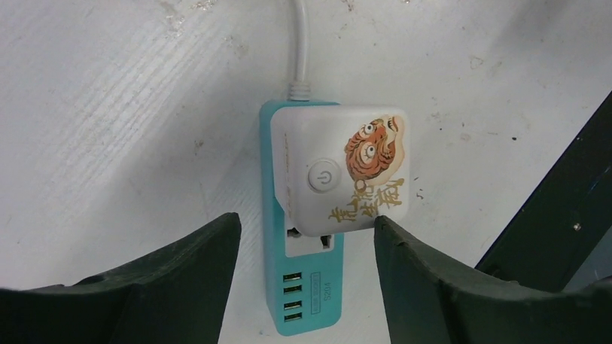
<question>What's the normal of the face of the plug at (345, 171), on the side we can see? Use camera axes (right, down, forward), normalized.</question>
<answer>(0.23, 0.18, -0.96)</answer>
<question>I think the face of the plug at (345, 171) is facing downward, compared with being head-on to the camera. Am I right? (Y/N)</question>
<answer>Y</answer>
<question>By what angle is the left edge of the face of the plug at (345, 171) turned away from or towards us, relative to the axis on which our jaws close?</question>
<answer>towards by 16°</answer>
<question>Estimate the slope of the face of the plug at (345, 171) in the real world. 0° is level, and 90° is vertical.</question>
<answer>5°</answer>
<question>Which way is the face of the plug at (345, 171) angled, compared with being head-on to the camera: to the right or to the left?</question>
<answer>right</answer>
